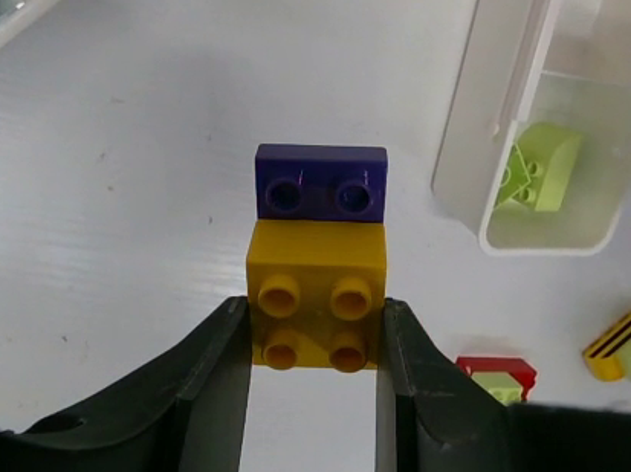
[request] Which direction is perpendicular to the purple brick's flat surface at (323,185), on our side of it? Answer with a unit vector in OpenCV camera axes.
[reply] [-0.04, 0.38, -0.92]
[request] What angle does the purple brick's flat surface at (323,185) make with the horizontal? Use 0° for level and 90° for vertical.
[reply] 25 degrees
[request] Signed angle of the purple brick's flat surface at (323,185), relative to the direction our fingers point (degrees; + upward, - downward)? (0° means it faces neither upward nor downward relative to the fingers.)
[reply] 27
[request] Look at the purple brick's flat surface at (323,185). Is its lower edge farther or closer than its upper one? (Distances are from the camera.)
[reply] farther
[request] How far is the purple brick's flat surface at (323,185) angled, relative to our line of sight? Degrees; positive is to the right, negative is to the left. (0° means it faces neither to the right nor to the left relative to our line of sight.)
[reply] -2
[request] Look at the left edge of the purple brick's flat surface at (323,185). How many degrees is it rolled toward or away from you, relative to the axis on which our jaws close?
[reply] 1 degree away from me
